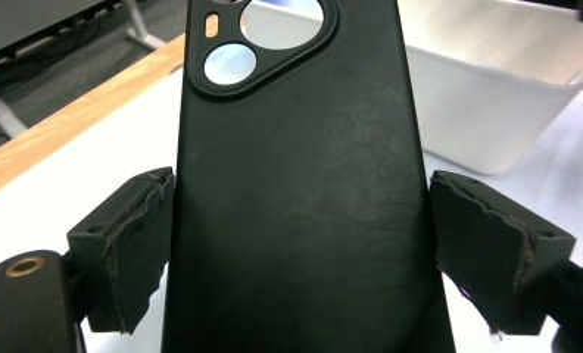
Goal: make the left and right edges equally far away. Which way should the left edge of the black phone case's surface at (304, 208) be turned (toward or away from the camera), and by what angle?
turn it 1 deg toward the camera
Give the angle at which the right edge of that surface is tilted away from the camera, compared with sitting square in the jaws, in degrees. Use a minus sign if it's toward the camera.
-7
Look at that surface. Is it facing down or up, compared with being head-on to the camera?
up
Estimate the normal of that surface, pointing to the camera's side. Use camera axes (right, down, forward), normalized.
x=-0.05, y=-0.24, z=-0.97
